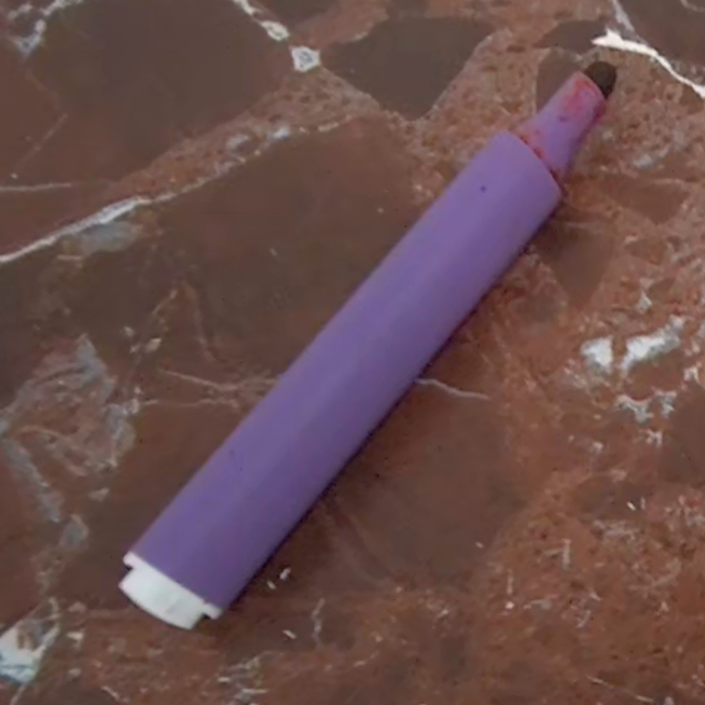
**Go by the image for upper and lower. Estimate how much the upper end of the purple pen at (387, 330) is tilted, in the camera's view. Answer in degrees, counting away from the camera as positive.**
12

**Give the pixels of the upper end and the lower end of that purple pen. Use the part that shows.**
(611, 67) and (148, 611)

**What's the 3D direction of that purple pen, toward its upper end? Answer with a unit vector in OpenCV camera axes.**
(0.64, -0.75, 0.16)

